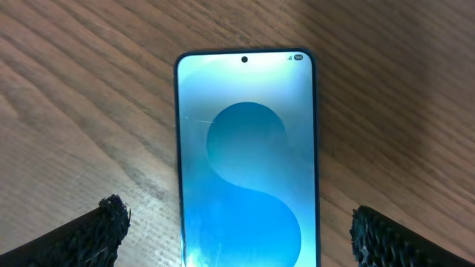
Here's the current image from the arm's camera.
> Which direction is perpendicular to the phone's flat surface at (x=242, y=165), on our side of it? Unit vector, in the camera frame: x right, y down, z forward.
x=0.01, y=0.04, z=-1.00
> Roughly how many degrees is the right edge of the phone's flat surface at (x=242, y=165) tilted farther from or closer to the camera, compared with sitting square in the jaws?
farther from the camera by 1°
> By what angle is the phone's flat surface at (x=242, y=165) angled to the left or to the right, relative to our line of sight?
to the right by 2°
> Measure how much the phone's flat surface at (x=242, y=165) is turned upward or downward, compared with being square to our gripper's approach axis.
upward by 24°
